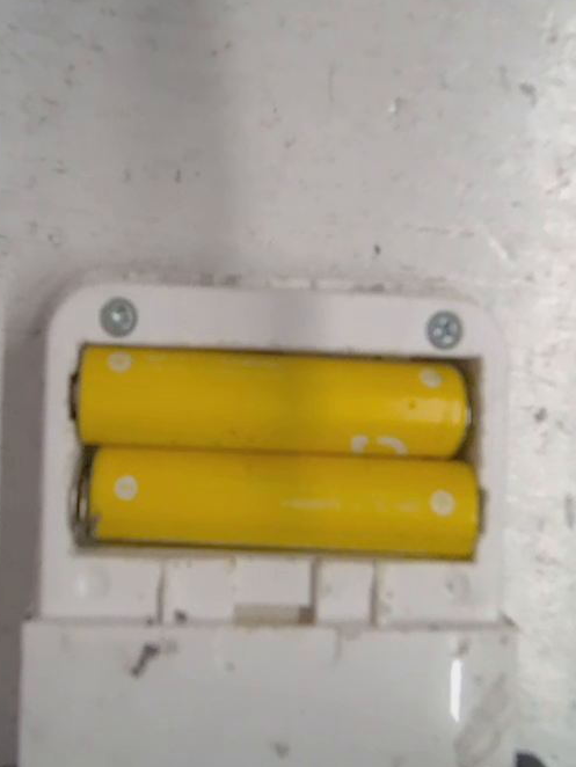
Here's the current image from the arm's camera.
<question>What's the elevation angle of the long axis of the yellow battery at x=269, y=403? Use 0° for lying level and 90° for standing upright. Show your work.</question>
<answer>Ends: right x=470, y=412; left x=76, y=395
Axis, left to right (right, down, forward): x=0.99, y=0.03, z=0.10
Up: x=0.13, y=0.04, z=-0.99
Result: 2°.</answer>
